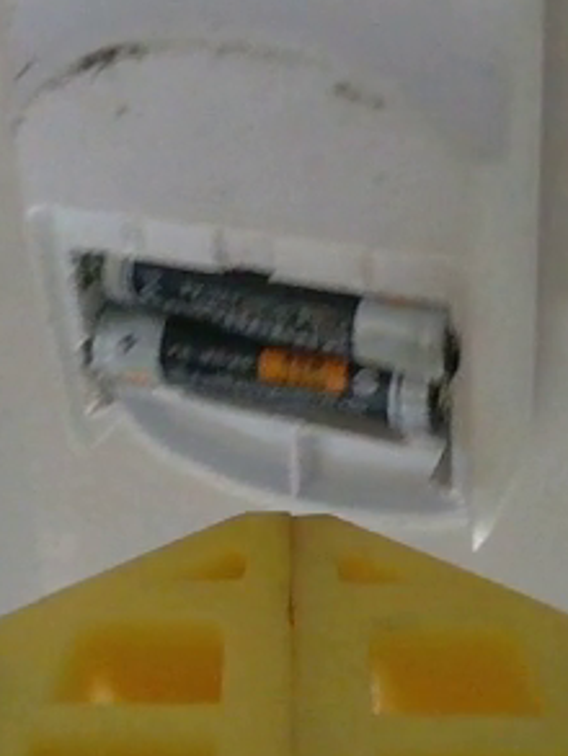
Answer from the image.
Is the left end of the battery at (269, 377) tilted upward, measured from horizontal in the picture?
yes

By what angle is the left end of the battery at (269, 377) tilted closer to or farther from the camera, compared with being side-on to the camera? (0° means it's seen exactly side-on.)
22° farther

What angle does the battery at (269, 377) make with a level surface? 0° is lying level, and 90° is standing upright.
1°

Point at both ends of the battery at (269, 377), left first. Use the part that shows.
(92, 337) and (447, 417)

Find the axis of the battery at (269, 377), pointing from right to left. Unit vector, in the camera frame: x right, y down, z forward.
[-0.92, -0.20, 0.35]

